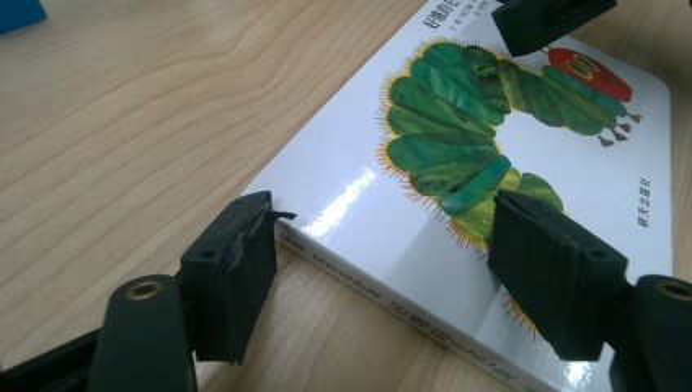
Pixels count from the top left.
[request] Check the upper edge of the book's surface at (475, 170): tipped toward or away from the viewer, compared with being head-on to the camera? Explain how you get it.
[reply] Normal (right, down, forward): x=0.16, y=-0.51, z=-0.84
Result: away from the viewer
